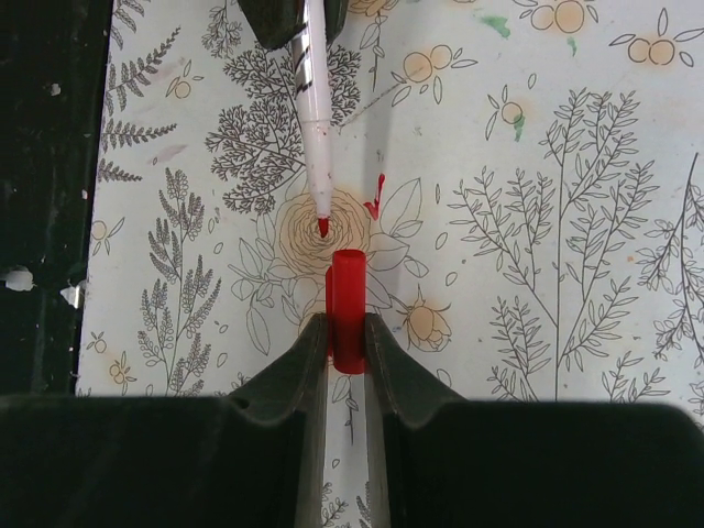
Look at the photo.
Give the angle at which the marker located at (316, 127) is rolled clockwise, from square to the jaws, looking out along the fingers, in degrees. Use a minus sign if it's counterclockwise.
-4
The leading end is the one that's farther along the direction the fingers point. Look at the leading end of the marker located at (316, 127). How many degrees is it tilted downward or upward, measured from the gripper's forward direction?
up by 62°
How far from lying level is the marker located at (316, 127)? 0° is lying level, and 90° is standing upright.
23°
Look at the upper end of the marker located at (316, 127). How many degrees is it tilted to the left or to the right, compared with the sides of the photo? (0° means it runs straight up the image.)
left by 5°
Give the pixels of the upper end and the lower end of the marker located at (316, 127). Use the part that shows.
(305, 0) and (325, 236)
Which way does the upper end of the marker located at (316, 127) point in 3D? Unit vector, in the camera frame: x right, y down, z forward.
(-0.06, -0.93, -0.37)
